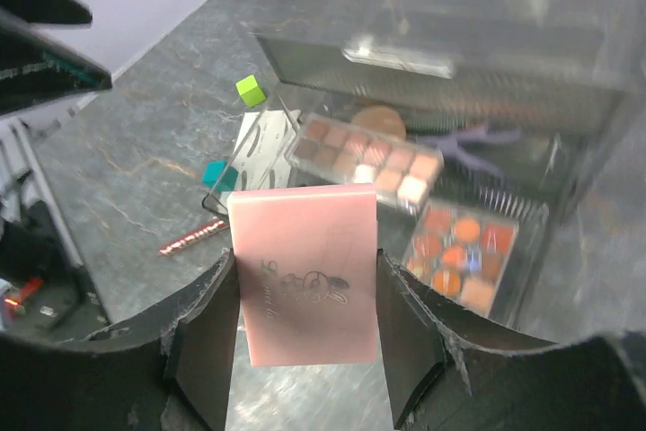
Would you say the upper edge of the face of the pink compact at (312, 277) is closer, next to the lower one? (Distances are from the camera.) yes
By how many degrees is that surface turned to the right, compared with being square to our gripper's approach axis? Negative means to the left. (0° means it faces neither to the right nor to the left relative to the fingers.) 0
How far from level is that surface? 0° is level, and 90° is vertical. 48 degrees
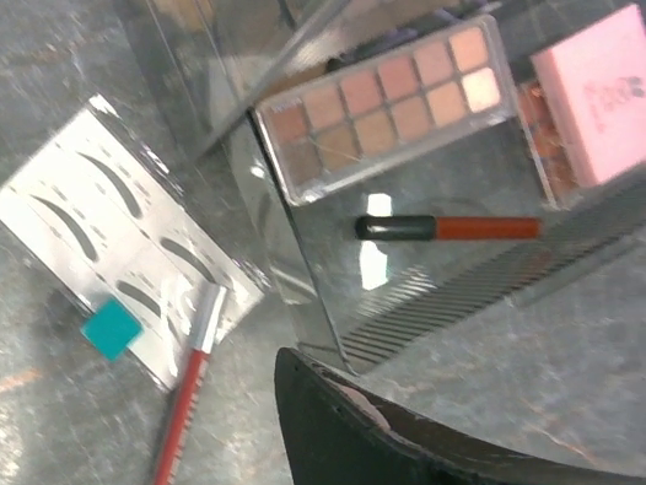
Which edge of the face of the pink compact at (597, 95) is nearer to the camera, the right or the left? left
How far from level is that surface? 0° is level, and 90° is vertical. 5 degrees
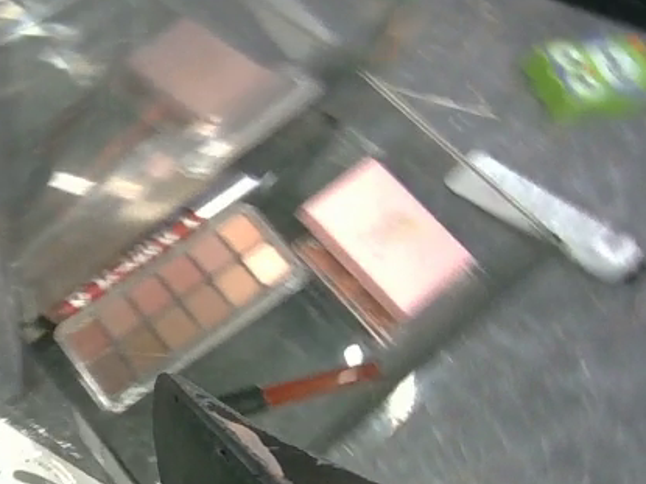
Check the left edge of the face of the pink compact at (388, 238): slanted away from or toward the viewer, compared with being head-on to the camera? toward
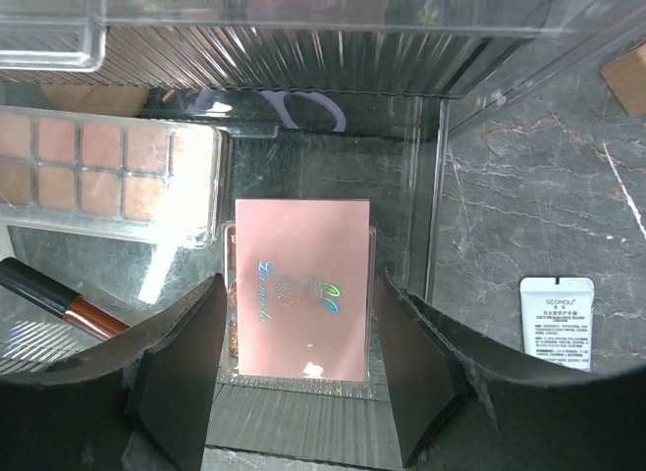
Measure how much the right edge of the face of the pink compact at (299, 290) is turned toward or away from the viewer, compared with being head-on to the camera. 7 degrees toward
